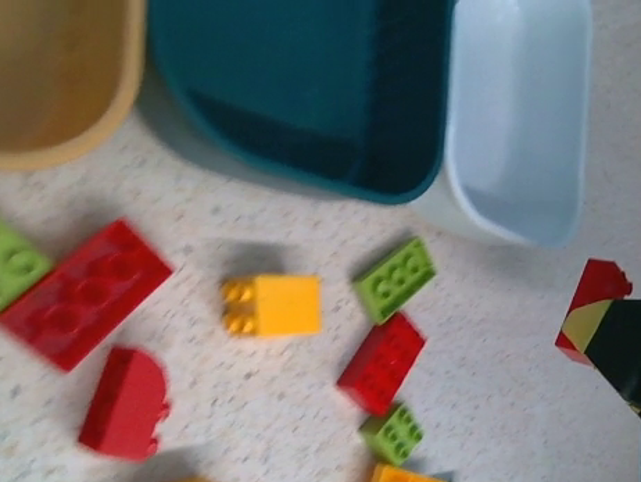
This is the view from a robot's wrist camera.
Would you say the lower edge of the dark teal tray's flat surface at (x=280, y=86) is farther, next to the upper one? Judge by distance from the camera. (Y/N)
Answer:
N
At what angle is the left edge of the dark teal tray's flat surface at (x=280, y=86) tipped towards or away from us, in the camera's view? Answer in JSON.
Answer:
{"direction": "towards", "degrees": 33}
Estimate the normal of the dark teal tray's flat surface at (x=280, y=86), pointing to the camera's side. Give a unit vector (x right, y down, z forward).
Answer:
x=0.56, y=-0.11, z=-0.82
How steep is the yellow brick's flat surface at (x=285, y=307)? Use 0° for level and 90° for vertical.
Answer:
1°
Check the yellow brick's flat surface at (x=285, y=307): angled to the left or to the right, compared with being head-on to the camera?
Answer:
right
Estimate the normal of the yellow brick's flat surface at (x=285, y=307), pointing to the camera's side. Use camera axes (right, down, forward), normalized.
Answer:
x=0.57, y=-0.09, z=-0.82
